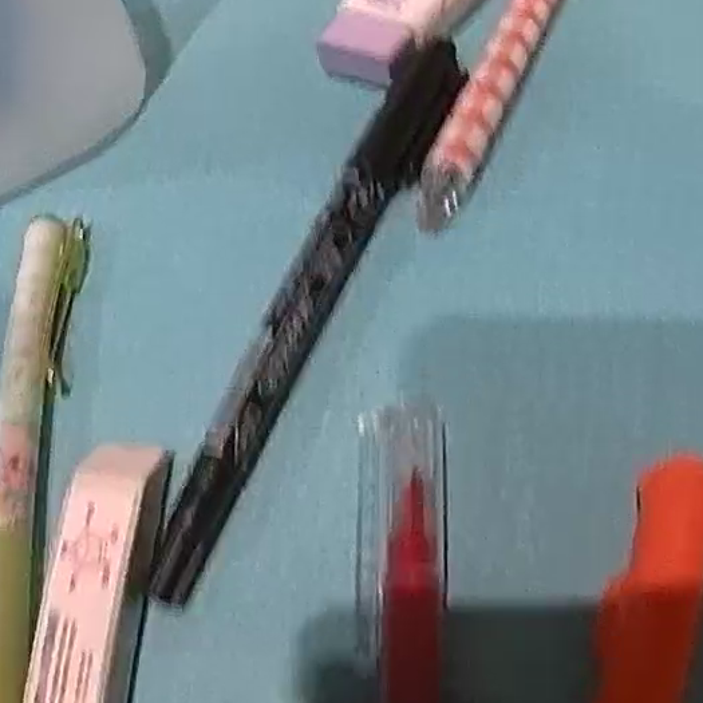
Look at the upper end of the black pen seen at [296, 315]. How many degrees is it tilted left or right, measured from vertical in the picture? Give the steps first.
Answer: Ends: upper [452, 42]; lower [159, 600]
Result: 28 deg right
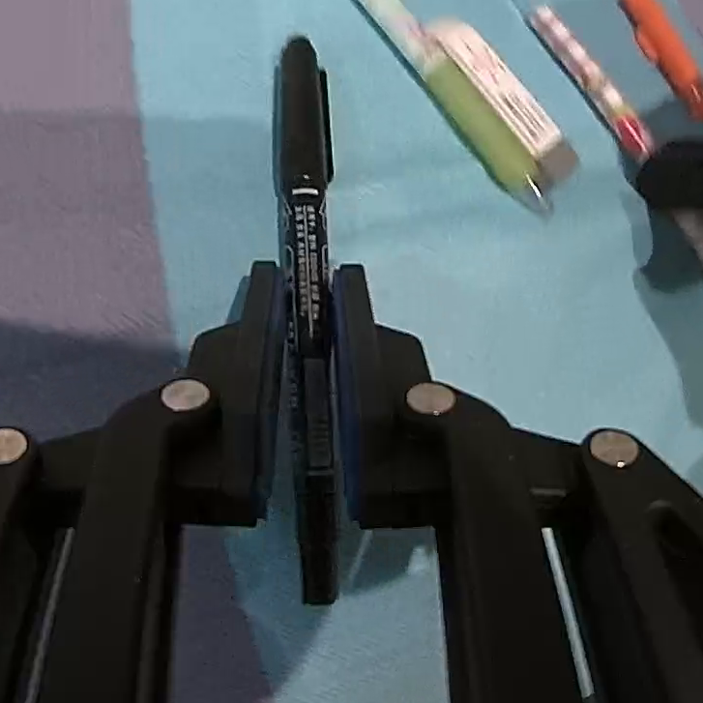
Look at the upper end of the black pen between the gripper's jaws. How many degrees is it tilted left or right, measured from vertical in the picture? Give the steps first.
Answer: Ends: upper [300, 37]; lower [318, 604]
Result: 2 deg left
